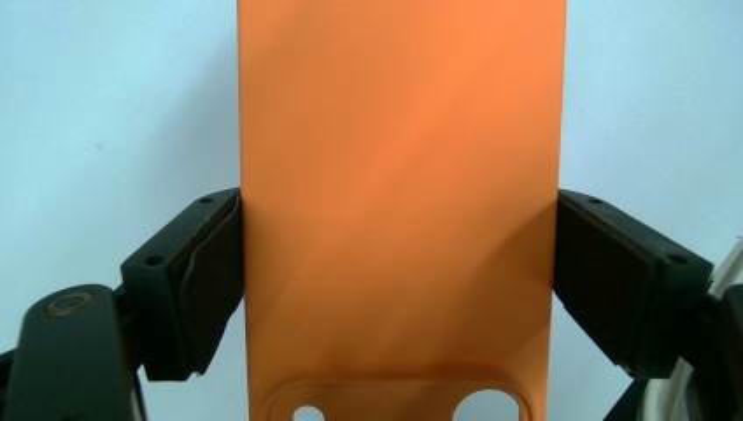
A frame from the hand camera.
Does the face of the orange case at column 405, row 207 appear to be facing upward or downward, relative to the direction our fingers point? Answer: up
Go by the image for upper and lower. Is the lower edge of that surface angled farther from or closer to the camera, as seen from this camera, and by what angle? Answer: 5 deg farther
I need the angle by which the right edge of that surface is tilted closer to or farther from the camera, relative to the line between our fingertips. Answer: 2 deg farther
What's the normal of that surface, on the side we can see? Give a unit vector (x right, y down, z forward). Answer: x=0.03, y=0.09, z=-1.00
